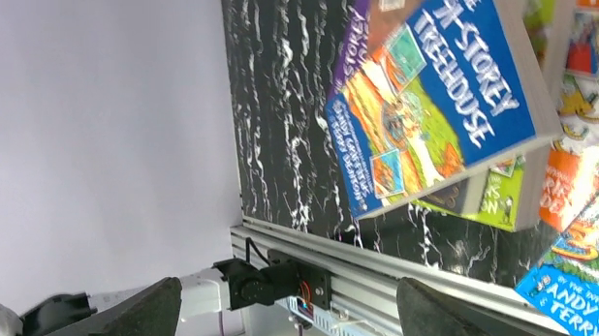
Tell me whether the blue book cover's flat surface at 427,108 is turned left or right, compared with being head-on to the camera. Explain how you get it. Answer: Normal (right, down, forward): x=-0.88, y=0.06, z=-0.47
Result: left
